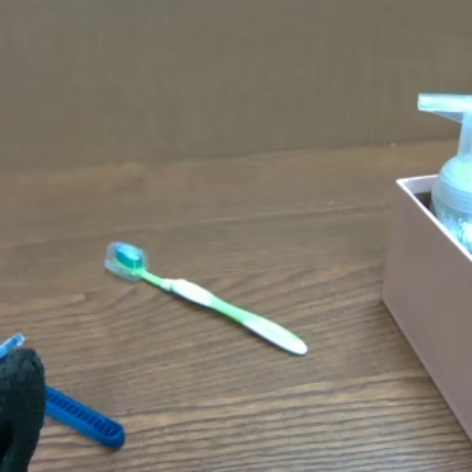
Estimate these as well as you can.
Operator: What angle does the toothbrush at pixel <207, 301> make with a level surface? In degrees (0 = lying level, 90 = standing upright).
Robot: 0 deg
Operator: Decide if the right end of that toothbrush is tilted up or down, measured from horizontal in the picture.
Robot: Down
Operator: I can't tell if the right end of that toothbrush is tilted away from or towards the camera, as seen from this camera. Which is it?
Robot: Towards
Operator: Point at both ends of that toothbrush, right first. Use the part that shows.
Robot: <308, 347> and <104, 253>
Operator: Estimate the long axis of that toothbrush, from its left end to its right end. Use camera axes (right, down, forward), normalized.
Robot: (0.80, 0.30, -0.53)
